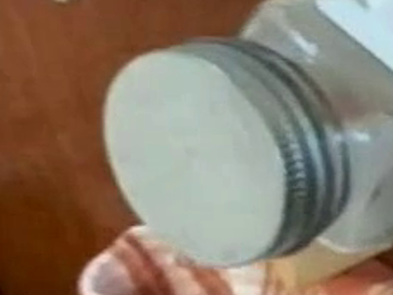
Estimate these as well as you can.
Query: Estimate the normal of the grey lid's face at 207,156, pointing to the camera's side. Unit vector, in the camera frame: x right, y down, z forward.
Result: [-0.73, 0.20, -0.65]
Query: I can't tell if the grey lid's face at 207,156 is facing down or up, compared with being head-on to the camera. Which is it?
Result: down
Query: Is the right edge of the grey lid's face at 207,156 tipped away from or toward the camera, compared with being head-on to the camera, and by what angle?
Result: 48° toward
